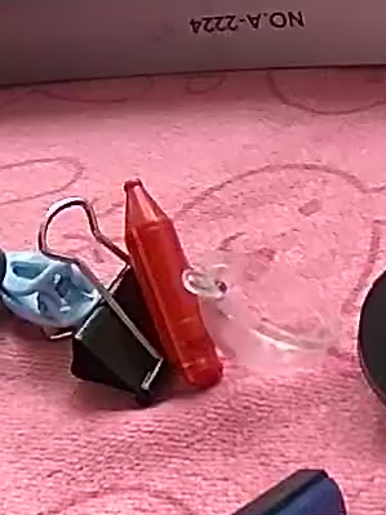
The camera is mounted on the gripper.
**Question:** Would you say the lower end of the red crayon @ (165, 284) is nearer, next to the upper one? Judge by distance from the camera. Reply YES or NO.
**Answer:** YES

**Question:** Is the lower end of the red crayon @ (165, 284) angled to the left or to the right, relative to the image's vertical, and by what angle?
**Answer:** 19° right

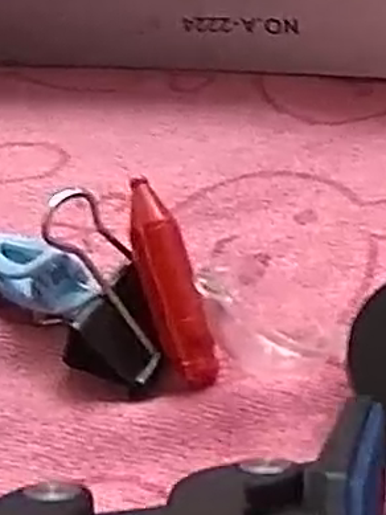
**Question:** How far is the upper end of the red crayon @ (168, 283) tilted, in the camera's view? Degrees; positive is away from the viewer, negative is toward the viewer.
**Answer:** 15

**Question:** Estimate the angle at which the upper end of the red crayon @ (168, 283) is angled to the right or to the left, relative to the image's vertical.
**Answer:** 18° left

